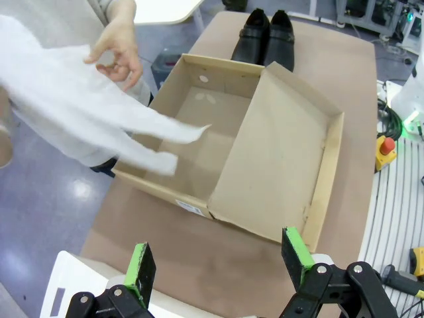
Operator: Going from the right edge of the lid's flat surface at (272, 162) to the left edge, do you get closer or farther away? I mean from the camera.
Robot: closer
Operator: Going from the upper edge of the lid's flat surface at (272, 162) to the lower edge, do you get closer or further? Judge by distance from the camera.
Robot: closer
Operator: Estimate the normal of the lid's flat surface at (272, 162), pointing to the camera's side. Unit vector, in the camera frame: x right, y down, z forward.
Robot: x=0.39, y=-0.18, z=-0.90
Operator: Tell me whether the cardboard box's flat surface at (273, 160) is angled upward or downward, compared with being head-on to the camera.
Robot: up
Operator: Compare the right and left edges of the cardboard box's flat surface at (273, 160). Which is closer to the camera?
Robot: left
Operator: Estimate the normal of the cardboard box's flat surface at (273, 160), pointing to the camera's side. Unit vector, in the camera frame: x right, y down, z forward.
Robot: x=0.40, y=-0.18, z=-0.90
